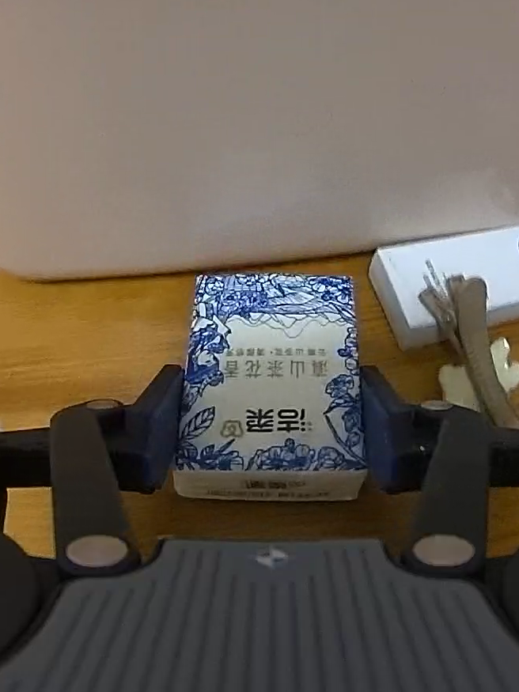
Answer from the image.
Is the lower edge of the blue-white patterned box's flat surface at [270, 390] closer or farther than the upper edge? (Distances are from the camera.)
Closer.

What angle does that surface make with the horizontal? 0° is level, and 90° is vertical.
1 degree.

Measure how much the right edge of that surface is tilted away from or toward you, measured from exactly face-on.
1 degree toward.

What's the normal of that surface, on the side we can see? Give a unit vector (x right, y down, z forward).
[-0.03, -0.53, -0.85]

